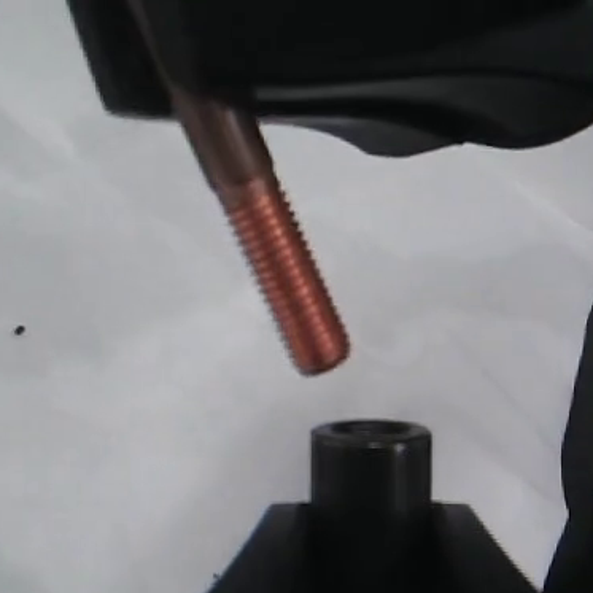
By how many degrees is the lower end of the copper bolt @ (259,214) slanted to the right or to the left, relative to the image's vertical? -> 25 deg right.
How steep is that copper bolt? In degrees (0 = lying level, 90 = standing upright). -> 30 deg.
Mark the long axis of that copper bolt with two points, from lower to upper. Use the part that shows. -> (330,369) and (179,42)
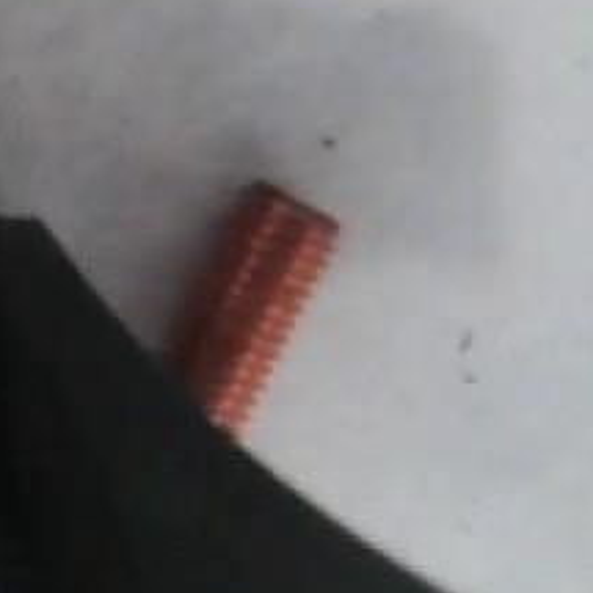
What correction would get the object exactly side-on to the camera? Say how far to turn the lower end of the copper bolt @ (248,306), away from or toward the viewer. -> Turn it 5 deg toward the viewer.
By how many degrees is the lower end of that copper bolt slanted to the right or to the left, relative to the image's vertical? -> 27 deg left.
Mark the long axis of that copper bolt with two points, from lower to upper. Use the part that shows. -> (193,412) and (302,202)
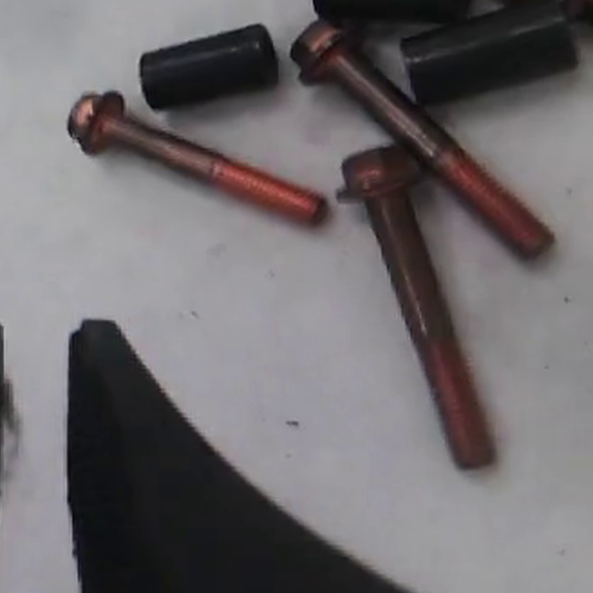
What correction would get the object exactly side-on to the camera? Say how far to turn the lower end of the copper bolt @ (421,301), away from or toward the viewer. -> Turn it 5 deg away from the viewer.
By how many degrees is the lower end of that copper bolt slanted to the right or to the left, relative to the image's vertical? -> 19 deg right.
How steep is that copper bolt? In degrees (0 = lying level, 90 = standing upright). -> 5 deg.
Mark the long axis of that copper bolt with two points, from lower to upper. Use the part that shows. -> (480,466) and (368,150)
